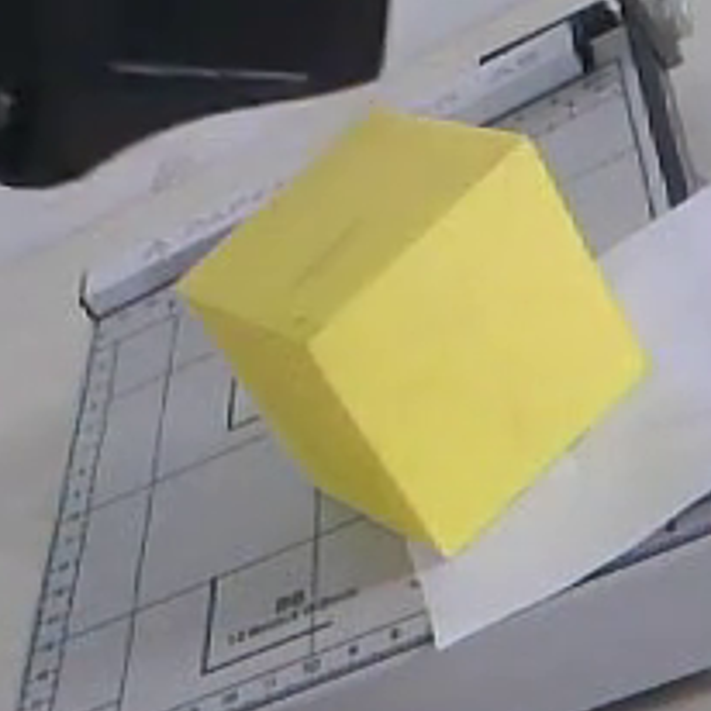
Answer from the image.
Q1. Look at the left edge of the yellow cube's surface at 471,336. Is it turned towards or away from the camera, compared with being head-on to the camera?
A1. towards the camera

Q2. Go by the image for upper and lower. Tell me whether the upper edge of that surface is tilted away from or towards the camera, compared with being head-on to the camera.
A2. towards the camera

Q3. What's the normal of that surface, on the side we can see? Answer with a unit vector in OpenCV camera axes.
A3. (0.49, 0.15, -0.86)

